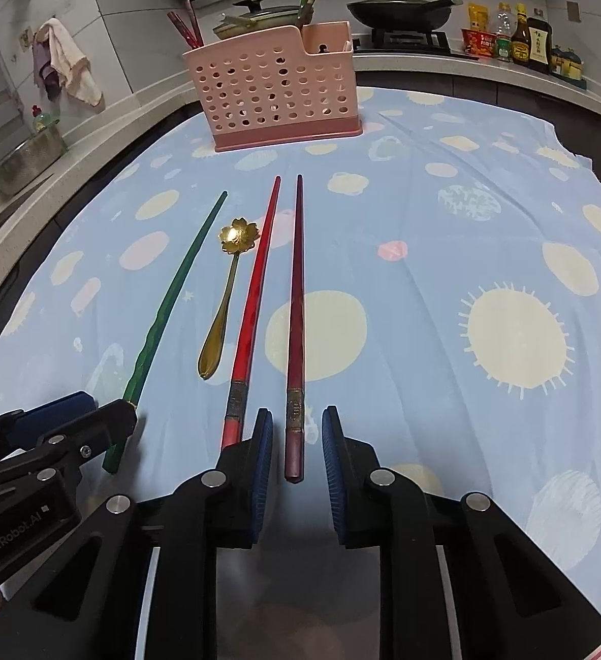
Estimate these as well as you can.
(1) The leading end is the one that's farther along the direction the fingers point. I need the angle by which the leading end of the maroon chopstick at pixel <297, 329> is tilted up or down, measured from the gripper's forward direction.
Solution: Up by 42°
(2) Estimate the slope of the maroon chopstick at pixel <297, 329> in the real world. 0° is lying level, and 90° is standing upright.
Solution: 0°
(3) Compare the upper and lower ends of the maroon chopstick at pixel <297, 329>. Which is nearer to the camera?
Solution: Lower
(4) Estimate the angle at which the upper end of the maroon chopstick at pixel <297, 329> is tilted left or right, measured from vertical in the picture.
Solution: Right by 1°
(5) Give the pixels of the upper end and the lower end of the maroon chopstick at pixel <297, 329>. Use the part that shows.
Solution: <299, 174> and <294, 483>
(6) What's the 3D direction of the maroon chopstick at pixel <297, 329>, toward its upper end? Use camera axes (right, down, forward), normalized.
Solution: (0.01, -0.81, 0.58)
